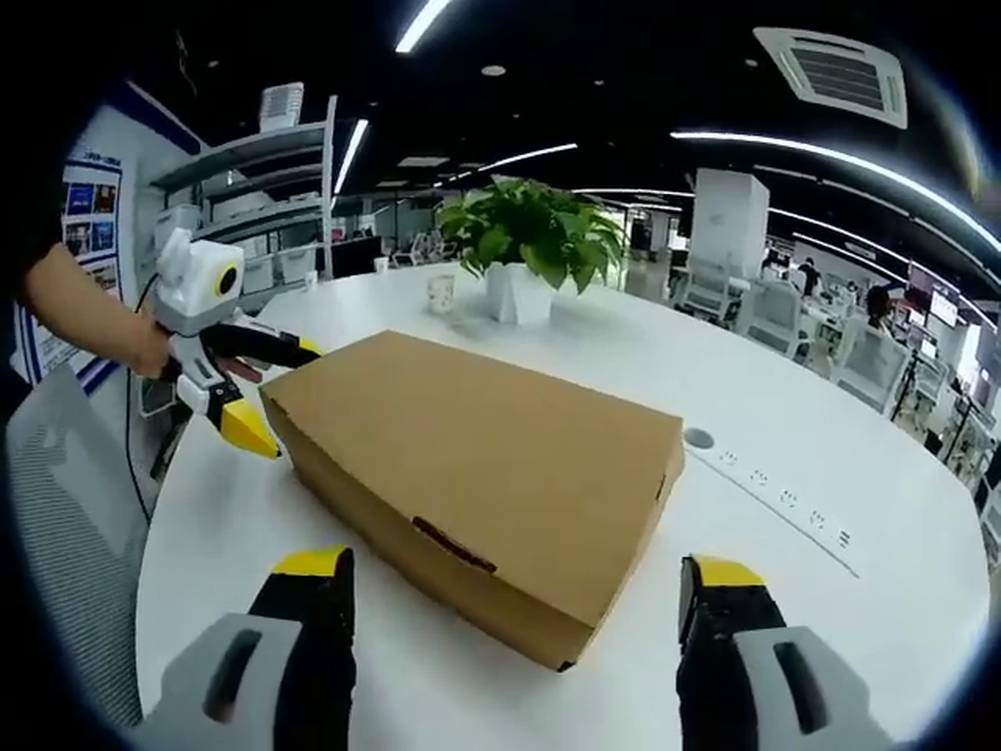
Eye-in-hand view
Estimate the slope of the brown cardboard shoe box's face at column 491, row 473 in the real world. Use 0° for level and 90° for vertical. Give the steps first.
Normal (right, down, forward): (0.00, -0.90, -0.44)
Up: (0.01, -0.90, -0.43)
Result: 1°
